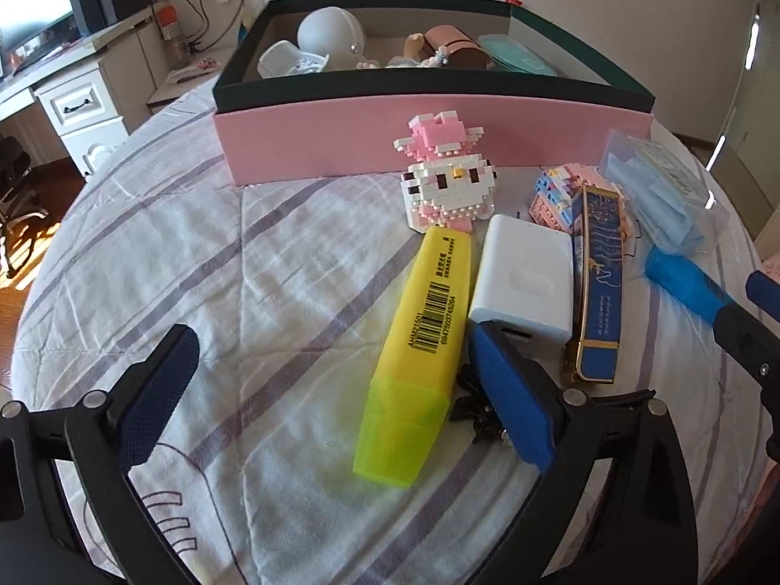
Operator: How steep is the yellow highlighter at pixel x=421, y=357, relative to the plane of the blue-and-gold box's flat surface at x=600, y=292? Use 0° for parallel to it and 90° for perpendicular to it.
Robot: 22°
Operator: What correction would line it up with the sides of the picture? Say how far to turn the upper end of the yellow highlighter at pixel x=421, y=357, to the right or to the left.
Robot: turn it 14° to the left
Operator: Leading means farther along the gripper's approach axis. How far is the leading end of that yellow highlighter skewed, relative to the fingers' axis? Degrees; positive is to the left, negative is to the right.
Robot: -24
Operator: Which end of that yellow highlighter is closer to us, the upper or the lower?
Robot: the lower end
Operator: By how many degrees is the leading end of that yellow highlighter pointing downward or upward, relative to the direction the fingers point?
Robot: 32° upward
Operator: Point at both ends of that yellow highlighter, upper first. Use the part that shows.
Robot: x=448, y=226 and x=382, y=484
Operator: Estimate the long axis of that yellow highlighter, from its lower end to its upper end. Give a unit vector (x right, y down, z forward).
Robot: (0.24, -0.79, 0.56)
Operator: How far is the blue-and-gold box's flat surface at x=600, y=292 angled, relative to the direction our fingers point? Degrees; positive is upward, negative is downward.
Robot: 39
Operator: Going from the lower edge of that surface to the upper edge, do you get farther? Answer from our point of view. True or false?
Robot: true
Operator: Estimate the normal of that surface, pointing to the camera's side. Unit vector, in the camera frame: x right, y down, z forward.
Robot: (-0.04, -0.22, -0.97)
